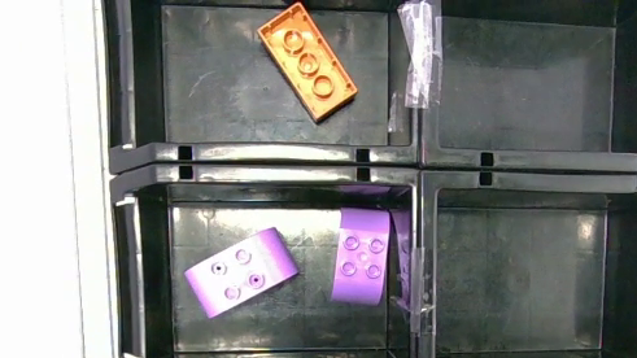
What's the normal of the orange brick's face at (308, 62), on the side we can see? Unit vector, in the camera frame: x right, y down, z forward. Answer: x=0.00, y=-0.10, z=-1.00
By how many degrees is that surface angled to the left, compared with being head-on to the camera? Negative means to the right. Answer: 1
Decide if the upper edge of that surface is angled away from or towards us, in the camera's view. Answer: Away
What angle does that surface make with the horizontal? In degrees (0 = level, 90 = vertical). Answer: 3 degrees
